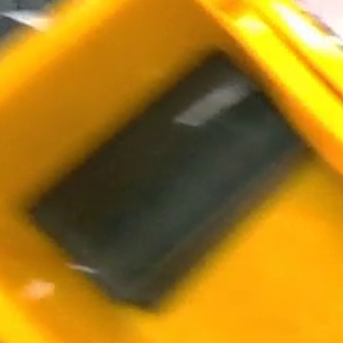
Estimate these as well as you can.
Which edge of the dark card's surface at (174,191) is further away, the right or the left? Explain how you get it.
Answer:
Normal (right, down, forward): (-0.27, -0.17, -0.95)
Result: The left edge.
